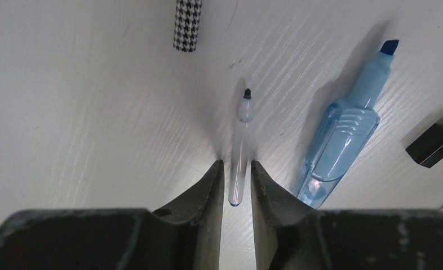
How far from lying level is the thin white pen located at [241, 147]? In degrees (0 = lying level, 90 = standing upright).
3 degrees

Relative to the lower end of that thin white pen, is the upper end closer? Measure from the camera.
yes

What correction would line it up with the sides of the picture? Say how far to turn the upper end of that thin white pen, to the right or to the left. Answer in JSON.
{"turn": "left", "degrees": 6}

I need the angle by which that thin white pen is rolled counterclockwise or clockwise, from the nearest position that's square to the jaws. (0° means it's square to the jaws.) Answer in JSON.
{"direction": "CW", "degrees": 5}

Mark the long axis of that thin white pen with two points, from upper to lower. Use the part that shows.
[247, 88] and [234, 206]

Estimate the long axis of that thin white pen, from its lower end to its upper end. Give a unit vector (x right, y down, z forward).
[0.04, -0.80, -0.60]

